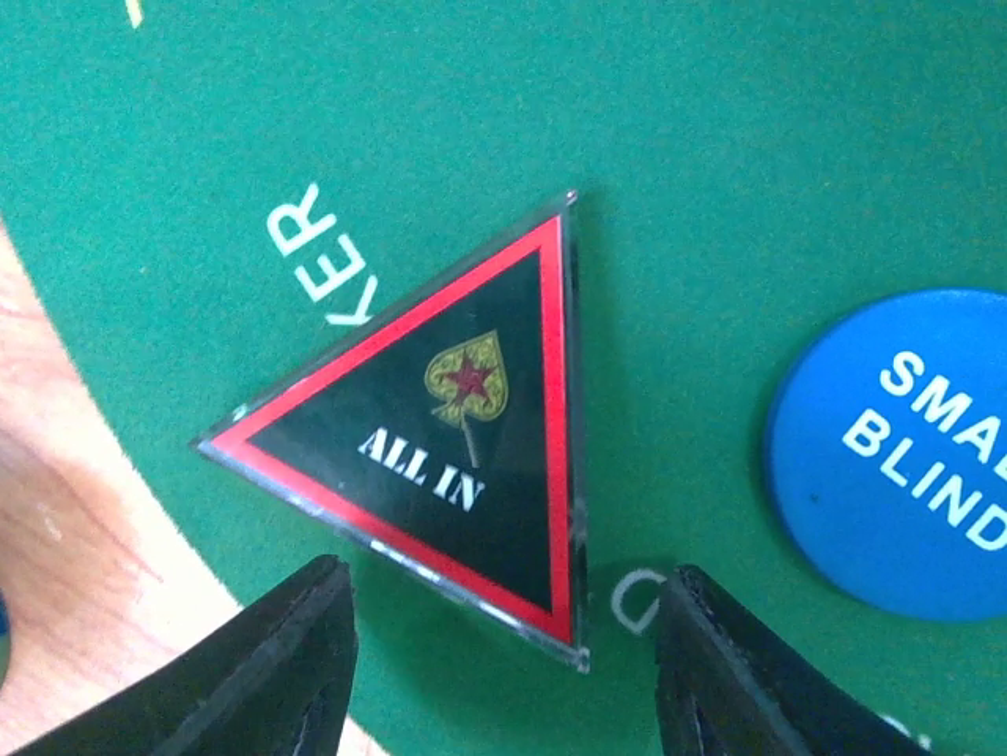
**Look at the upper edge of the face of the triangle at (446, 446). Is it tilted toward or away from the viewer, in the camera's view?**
Toward.

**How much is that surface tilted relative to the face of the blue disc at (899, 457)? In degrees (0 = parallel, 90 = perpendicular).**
2 deg.

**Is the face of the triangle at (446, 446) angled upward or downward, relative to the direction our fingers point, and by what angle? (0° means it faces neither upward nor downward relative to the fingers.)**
Up by 21 deg.

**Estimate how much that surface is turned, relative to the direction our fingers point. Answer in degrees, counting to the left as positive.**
5

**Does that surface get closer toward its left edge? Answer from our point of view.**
Nope.

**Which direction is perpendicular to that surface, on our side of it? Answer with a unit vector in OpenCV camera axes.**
(-0.10, 0.08, -0.99)

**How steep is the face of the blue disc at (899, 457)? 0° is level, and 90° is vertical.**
1 deg.

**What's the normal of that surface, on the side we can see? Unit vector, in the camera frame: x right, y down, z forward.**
(-0.12, 0.05, -0.99)

